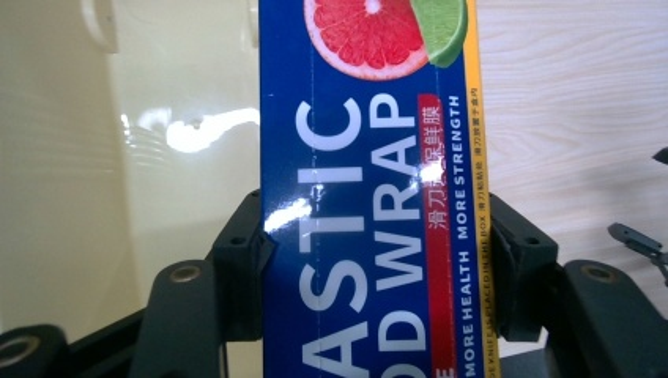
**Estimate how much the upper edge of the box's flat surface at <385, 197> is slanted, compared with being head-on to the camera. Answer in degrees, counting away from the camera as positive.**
4

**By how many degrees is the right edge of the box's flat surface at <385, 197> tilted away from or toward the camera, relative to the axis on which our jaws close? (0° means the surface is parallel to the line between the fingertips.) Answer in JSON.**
{"direction": "none", "degrees": 0}

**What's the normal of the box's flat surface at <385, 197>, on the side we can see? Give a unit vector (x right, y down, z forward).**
x=0.00, y=-0.09, z=-1.00

